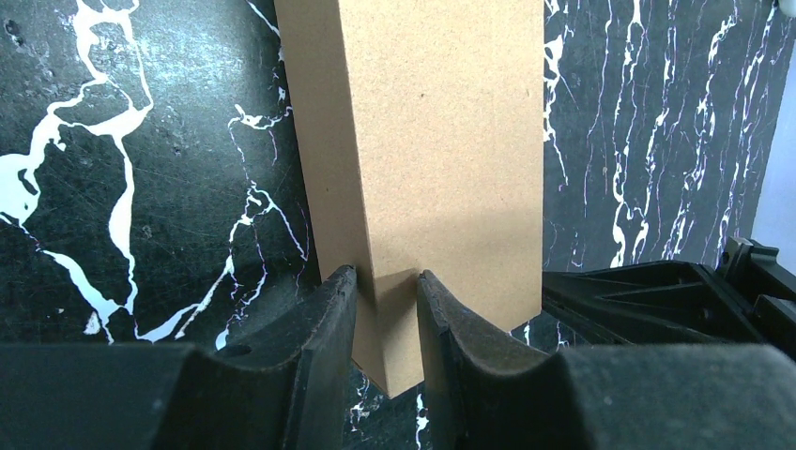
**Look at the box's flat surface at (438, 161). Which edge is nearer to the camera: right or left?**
Left.

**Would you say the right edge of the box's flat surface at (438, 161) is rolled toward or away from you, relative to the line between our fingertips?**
Away.

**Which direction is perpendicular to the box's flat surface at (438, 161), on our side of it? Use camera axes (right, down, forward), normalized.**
[0.56, 0.20, -0.81]

